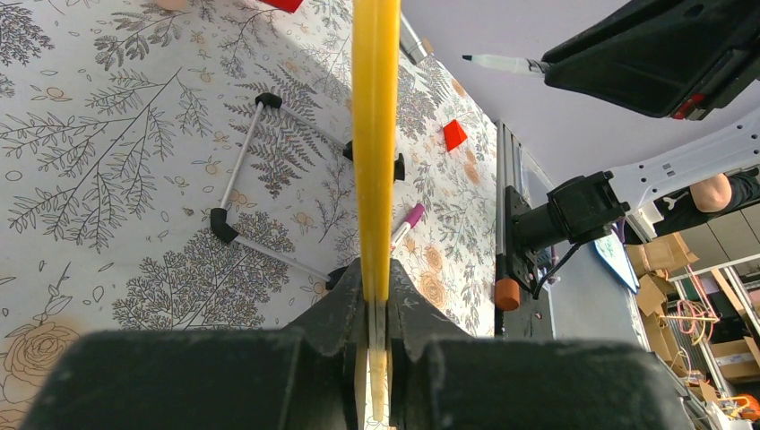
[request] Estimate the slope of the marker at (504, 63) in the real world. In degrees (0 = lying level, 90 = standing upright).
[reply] 39 degrees
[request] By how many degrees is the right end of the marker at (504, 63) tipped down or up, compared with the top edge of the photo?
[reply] 8 degrees down
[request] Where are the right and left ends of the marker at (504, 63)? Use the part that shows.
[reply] (549, 70) and (461, 57)
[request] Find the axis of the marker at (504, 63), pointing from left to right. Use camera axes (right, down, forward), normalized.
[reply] (0.98, 0.17, -0.08)
